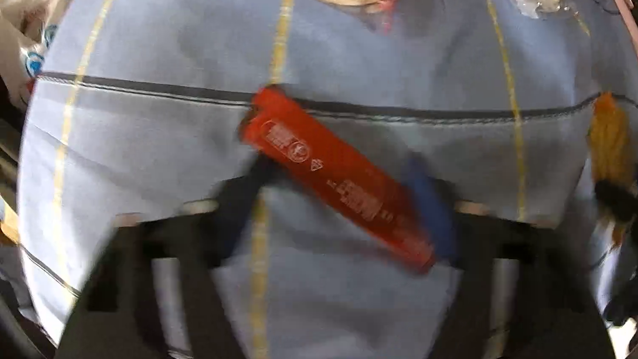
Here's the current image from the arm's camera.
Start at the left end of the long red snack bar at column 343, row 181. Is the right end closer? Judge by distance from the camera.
No
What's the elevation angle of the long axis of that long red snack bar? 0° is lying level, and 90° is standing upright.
6°
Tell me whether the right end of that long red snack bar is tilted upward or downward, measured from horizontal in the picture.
Downward
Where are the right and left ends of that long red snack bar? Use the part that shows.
column 440, row 254 and column 251, row 98
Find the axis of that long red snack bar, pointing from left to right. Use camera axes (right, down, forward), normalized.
[0.75, 0.65, 0.11]
